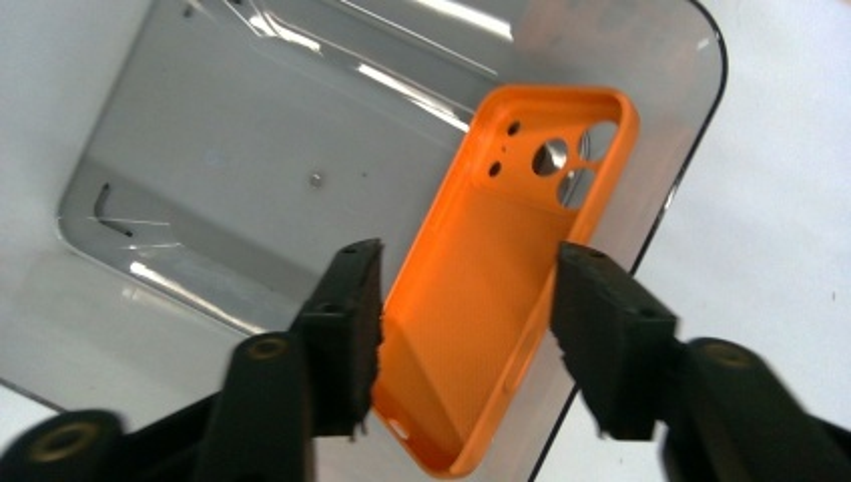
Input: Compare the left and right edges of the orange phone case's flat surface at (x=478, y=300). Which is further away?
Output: The left edge
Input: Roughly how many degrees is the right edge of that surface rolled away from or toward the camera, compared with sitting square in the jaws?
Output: 42° toward the camera
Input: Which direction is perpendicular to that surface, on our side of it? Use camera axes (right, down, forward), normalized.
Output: [-0.66, -0.33, -0.67]
